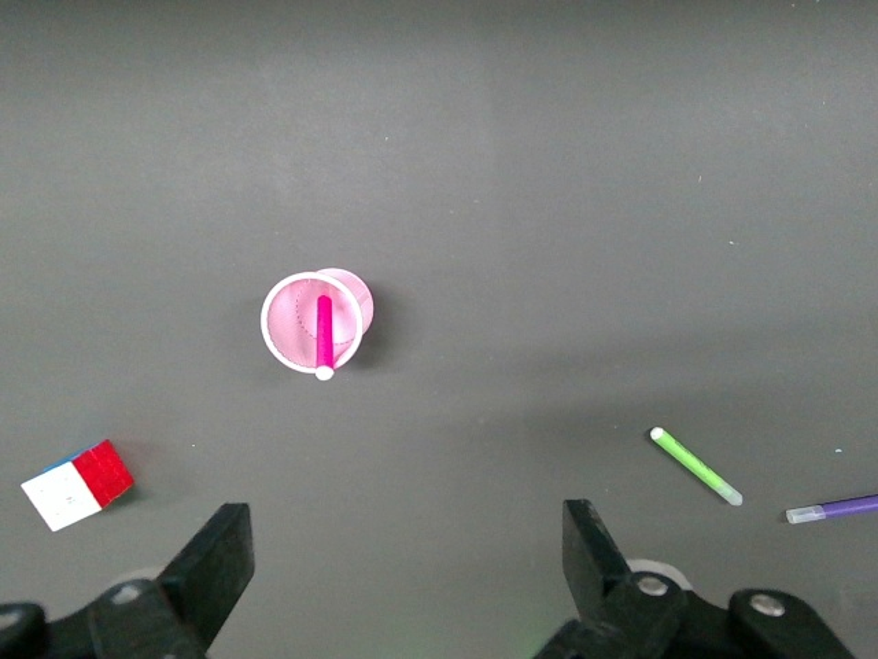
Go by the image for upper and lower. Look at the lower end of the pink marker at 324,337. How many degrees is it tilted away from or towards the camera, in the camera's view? Towards the camera by 43 degrees
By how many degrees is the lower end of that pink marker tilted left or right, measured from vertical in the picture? 0 degrees
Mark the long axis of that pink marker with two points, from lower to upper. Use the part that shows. 324,379 and 324,295
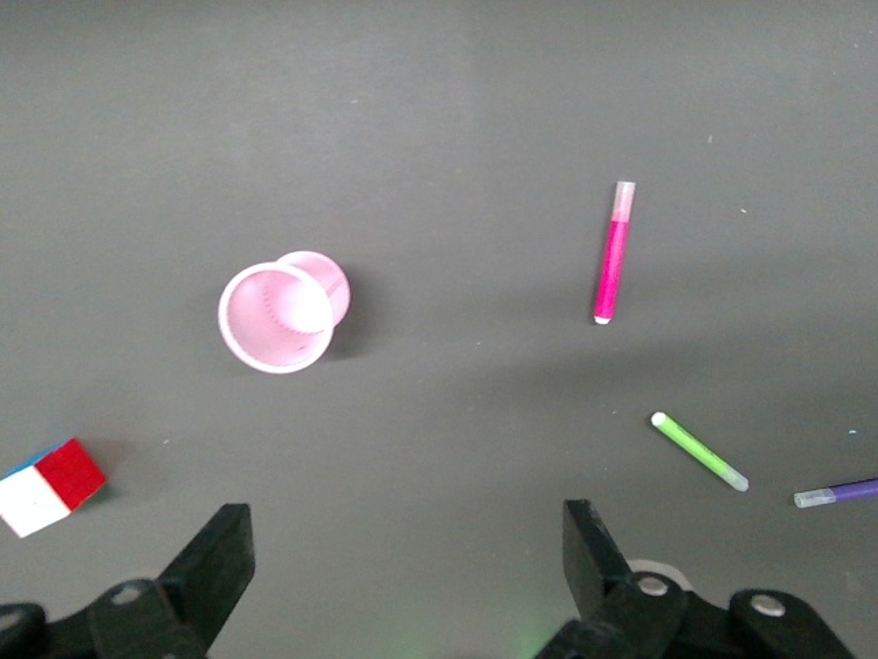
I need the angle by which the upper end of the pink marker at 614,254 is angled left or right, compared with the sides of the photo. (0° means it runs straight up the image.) Right by 10 degrees
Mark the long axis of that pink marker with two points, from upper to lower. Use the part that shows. 627,181 and 602,324
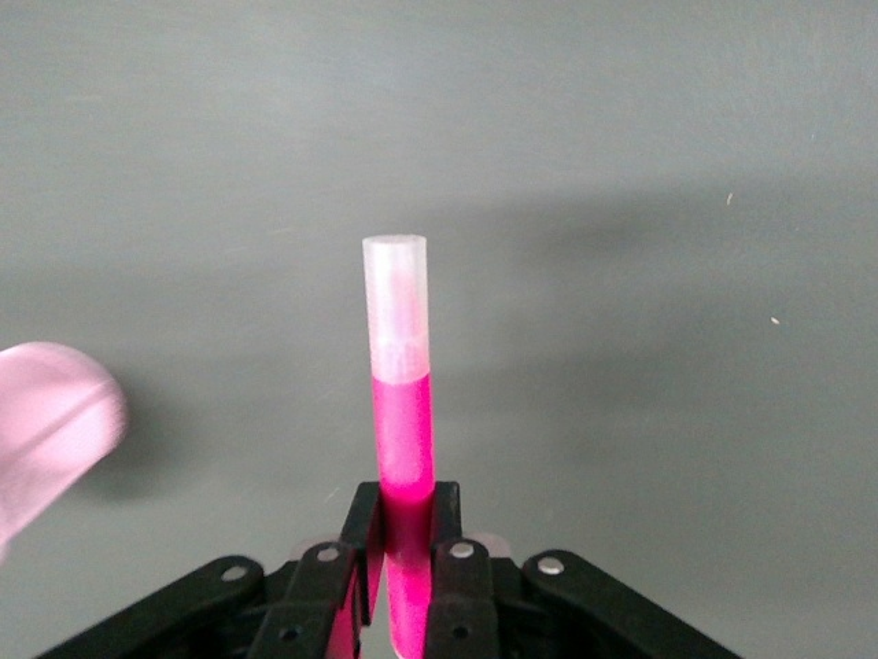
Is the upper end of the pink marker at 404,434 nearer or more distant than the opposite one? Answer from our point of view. Nearer
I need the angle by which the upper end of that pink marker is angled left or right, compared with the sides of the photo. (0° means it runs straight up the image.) Left by 2 degrees
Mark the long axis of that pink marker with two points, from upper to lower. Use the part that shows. 396,235 and 414,658
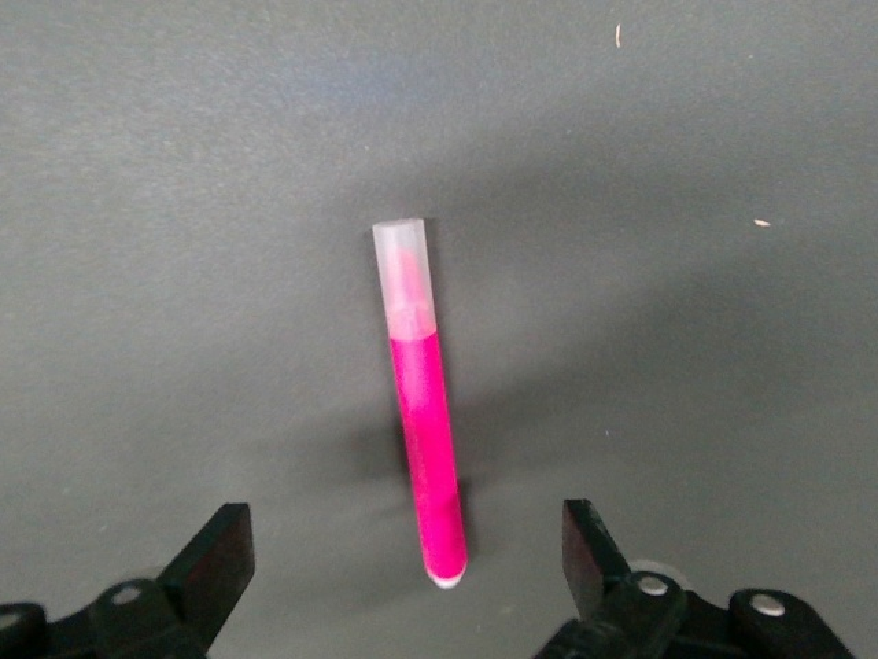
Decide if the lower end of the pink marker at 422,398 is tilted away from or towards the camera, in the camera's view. Away from the camera
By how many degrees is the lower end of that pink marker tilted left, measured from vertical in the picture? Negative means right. -8
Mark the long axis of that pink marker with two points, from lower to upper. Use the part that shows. 449,587 and 396,220
